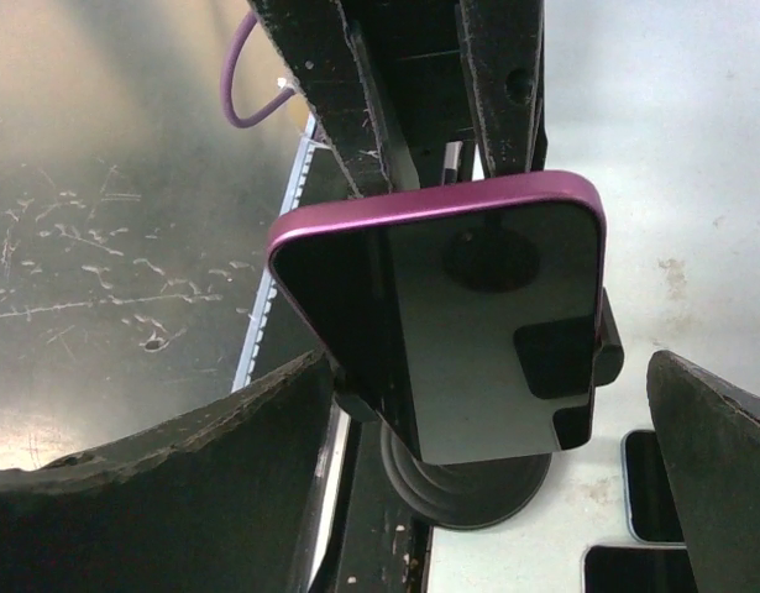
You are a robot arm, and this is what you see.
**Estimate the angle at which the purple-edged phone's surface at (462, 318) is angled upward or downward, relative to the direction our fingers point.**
Down by 4 degrees.

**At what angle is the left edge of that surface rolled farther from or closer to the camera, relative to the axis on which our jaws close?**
Closer by 5 degrees.

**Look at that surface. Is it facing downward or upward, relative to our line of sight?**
Down.

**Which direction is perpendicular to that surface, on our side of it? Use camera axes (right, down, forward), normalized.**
(-0.03, 0.81, -0.58)

